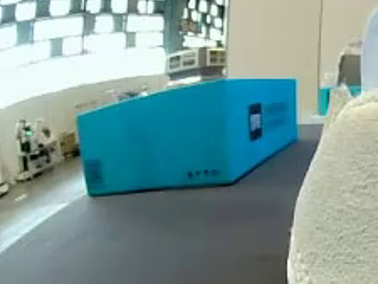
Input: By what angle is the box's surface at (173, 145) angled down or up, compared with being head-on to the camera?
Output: 16° down
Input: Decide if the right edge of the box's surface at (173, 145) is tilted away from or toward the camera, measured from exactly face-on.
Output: Toward
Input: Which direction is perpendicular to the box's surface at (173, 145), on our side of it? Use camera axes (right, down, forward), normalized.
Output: x=-0.49, y=0.22, z=-0.84
